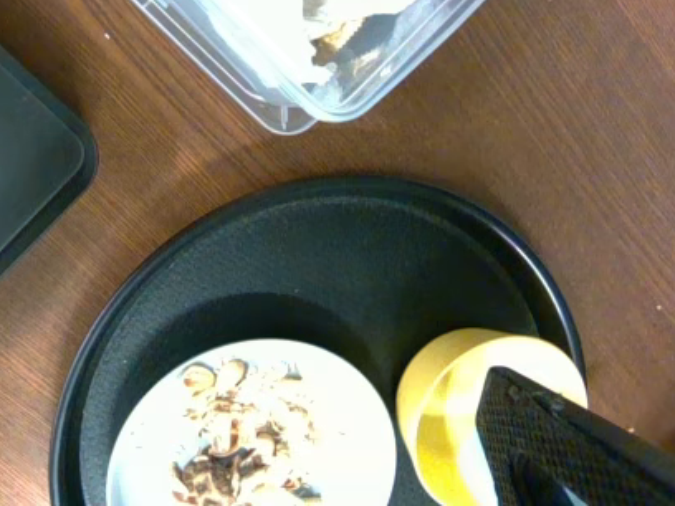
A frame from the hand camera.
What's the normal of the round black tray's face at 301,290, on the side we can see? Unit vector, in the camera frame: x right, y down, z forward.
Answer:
[0.37, 0.22, -0.90]
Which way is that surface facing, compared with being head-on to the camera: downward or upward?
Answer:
down
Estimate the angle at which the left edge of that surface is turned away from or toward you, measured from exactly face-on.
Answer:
19 degrees toward
